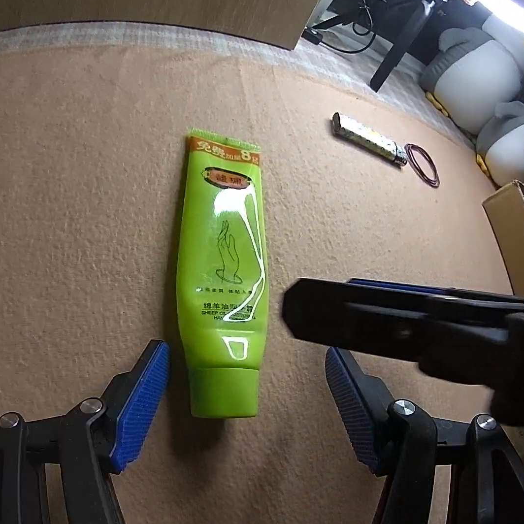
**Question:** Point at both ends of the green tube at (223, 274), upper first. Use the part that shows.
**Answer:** (229, 130) and (222, 419)

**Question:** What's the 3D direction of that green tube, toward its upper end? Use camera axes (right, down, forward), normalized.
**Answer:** (-0.04, -0.87, 0.49)

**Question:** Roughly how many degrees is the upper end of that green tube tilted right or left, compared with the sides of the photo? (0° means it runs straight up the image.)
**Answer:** right by 1 degree

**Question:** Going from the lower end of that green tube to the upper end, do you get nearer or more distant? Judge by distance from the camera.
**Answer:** more distant

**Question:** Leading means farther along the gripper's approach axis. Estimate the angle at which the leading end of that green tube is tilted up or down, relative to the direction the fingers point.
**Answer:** up by 46 degrees

